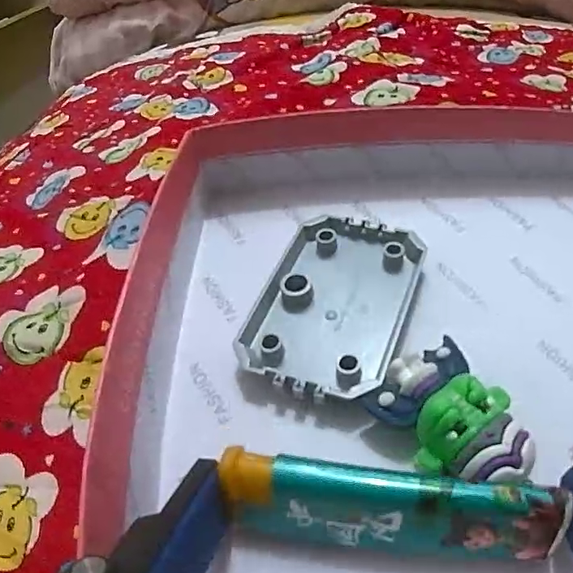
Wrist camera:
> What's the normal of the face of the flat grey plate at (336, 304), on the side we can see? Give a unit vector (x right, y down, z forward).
x=-0.16, y=-0.66, z=-0.73
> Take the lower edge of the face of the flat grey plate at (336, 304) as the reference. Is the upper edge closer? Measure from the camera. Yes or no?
No.
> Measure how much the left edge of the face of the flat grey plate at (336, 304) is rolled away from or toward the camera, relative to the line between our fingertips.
0°.
